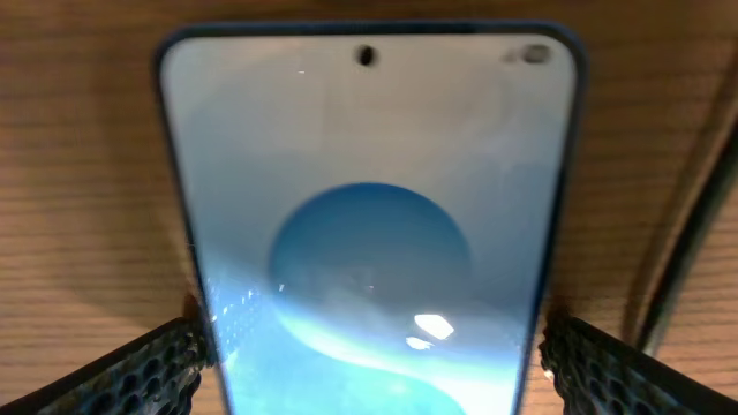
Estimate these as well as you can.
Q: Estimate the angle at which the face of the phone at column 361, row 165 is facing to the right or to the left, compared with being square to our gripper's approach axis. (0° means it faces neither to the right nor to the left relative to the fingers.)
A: 0 degrees.
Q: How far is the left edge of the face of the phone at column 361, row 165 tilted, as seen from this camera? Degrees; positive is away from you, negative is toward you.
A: 1
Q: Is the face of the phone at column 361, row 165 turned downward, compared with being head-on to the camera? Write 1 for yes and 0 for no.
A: 1
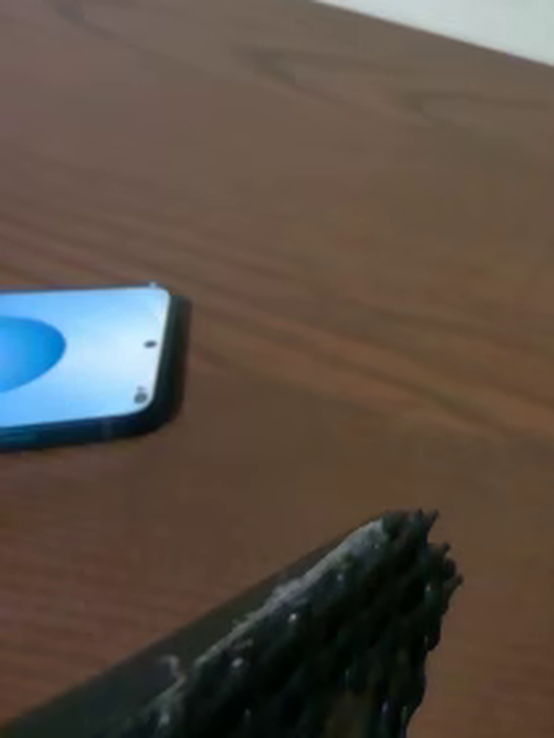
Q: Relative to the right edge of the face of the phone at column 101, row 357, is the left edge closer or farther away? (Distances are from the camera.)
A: Farther away.
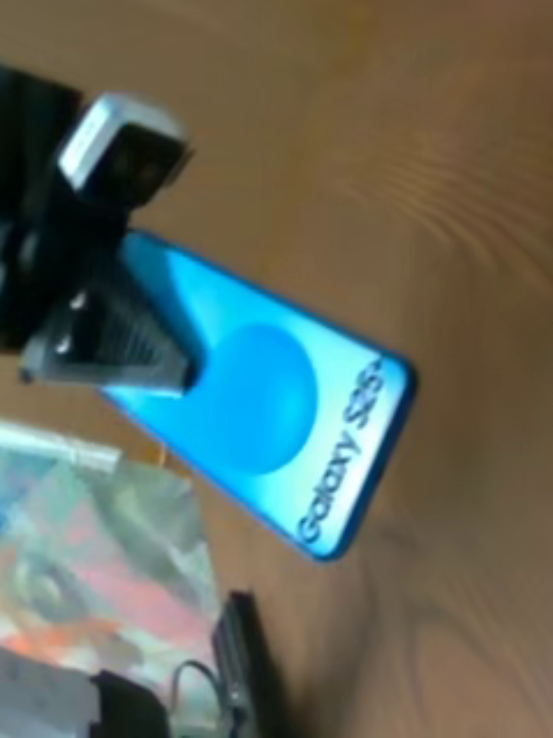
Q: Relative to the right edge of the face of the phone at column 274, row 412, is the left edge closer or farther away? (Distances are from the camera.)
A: Farther away.
